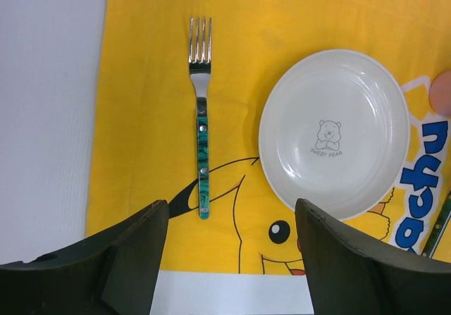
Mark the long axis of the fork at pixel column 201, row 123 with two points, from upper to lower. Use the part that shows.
column 197, row 17 and column 205, row 218

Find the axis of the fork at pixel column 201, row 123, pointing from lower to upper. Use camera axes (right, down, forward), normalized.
[-0.03, -1.00, -0.06]

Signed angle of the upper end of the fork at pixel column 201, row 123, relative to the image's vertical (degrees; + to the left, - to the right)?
2

